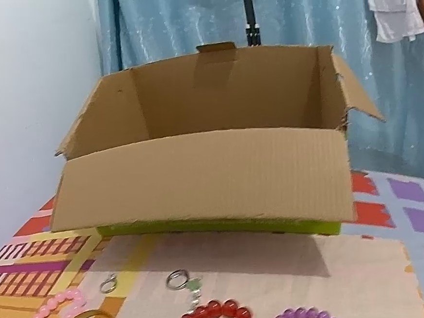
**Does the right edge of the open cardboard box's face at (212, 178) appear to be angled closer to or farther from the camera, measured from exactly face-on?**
closer

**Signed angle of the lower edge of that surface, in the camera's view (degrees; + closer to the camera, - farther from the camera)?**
29

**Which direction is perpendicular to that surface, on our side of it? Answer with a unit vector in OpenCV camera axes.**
(-0.27, -0.52, -0.81)

